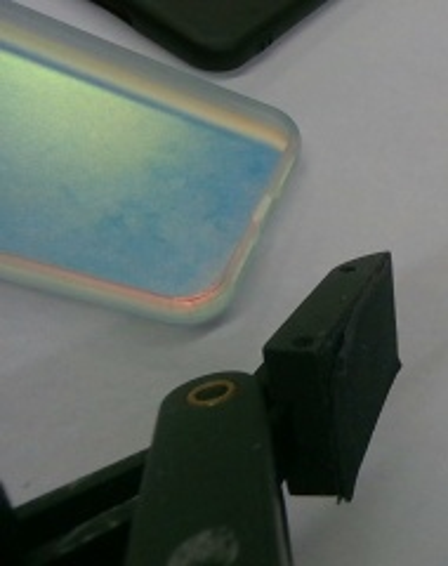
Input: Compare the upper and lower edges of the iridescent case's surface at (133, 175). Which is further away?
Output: upper
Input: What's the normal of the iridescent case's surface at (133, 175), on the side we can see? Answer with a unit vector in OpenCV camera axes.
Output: [-0.03, -0.43, -0.90]
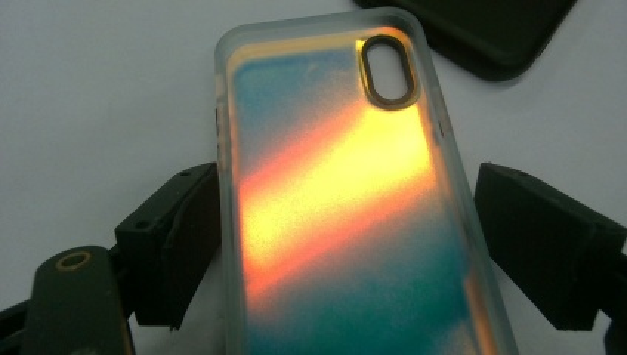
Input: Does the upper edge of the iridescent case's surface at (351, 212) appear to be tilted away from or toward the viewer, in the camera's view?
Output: away
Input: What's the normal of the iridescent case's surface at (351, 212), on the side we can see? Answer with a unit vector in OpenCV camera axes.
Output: [-0.06, -0.29, -0.95]
